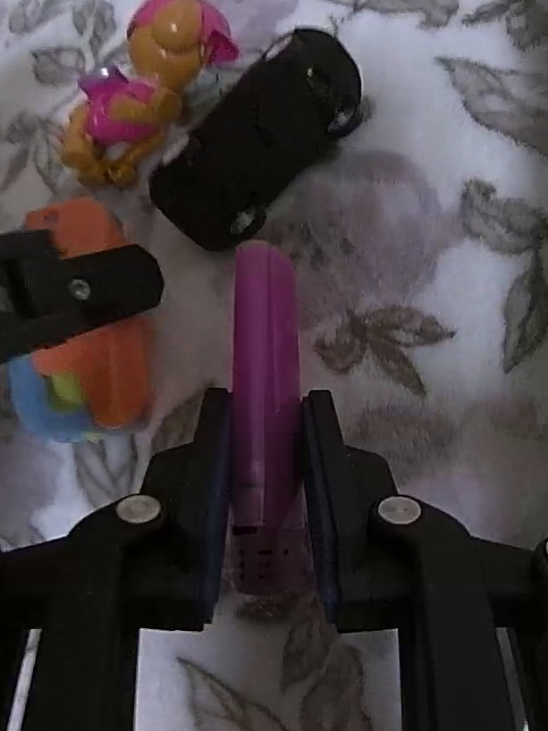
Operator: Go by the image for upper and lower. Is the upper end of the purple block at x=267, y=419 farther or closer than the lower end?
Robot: Farther
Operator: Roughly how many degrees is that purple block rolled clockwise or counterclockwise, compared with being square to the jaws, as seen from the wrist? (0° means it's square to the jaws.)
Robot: CCW by 1 degree
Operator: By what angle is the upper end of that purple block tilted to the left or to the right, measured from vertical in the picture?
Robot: Left by 1 degree
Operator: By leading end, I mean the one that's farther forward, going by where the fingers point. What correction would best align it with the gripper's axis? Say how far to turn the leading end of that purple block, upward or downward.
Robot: Turn it down by 47 degrees
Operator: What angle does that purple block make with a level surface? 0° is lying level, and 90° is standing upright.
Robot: 2 degrees
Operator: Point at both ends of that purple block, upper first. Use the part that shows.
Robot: x=263, y=241 and x=269, y=596
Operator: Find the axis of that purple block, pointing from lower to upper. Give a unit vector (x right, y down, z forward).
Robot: x=-0.02, y=-0.96, z=0.29
